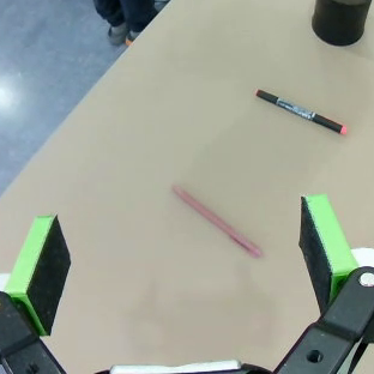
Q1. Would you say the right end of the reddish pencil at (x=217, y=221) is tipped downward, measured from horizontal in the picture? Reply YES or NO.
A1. YES

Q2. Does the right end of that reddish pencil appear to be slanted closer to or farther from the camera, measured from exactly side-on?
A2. Closer

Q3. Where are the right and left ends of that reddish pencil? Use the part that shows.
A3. (x=260, y=256) and (x=173, y=186)

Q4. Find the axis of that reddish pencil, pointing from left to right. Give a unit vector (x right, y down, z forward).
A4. x=0.75, y=0.60, z=-0.28

